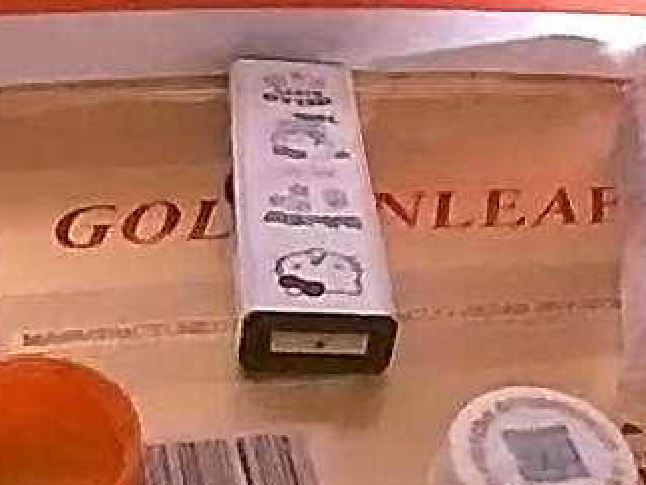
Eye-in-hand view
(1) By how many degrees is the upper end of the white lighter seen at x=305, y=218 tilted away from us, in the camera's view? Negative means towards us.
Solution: 51
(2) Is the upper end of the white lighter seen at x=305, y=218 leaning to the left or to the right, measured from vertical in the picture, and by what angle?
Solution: to the left by 5 deg
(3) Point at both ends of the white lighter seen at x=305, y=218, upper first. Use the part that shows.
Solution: x=291, y=55 and x=320, y=382
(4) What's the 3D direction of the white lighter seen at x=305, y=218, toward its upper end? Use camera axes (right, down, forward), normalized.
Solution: x=-0.07, y=-0.65, z=0.75
